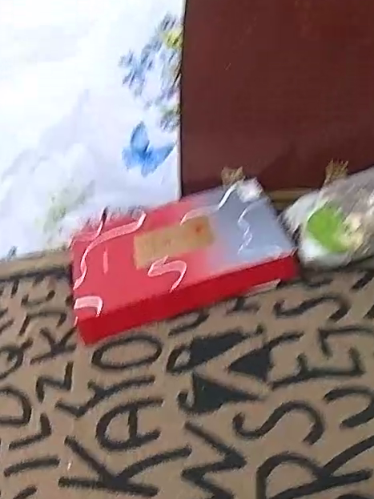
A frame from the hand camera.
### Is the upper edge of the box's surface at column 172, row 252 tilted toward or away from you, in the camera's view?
Away from me

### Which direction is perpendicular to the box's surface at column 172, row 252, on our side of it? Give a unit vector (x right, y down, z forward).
[-0.20, -0.82, -0.54]

